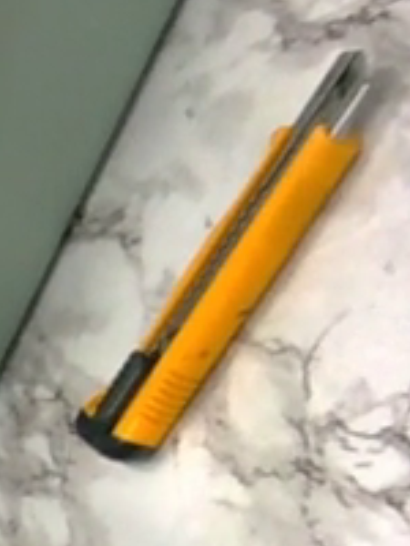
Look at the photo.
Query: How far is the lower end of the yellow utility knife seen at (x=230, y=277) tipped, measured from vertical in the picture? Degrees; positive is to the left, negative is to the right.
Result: 34
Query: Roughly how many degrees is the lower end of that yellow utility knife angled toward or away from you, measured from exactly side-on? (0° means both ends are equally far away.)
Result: Away from me by 7 degrees.
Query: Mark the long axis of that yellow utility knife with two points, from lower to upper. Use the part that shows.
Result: (x=109, y=457) and (x=379, y=59)
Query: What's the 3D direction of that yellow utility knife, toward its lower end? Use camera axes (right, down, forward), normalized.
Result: x=-0.49, y=0.86, z=0.13
